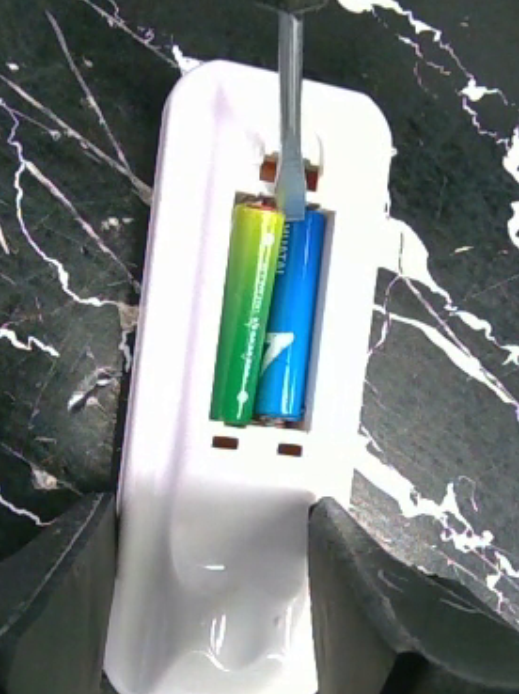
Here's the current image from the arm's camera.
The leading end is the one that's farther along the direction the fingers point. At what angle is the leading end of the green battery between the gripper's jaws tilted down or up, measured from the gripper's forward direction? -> 46 degrees up
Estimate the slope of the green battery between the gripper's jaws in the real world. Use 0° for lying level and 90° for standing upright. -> 6 degrees
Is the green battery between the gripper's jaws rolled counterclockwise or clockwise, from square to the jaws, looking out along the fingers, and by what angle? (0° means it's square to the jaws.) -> 9 degrees clockwise
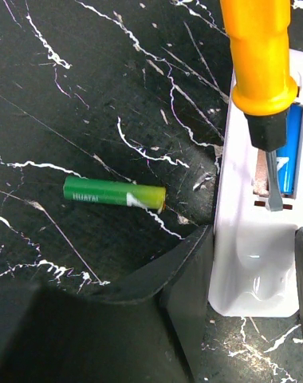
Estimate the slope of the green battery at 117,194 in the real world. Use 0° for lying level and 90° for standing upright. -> 1 degree
